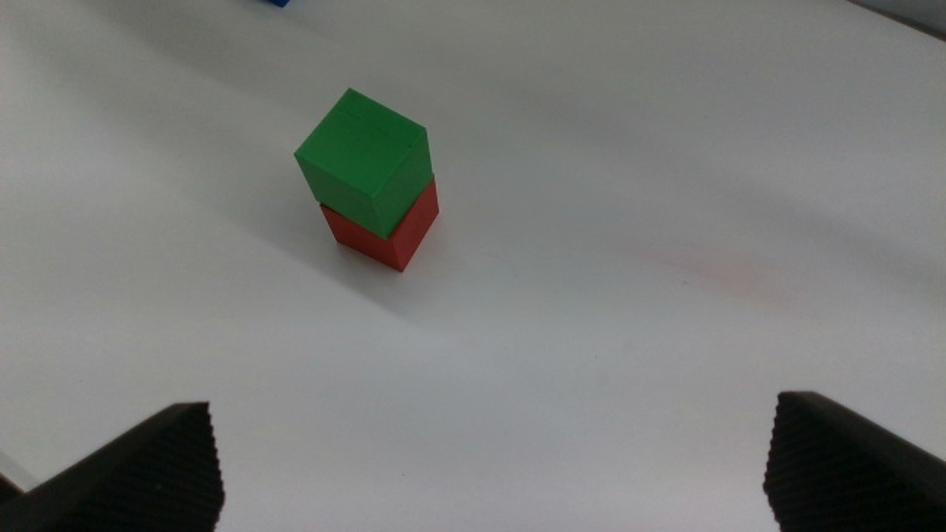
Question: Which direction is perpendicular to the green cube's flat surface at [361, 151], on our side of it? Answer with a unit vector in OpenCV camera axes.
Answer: x=0.02, y=-0.30, z=-0.95

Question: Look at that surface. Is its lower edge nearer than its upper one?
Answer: Yes

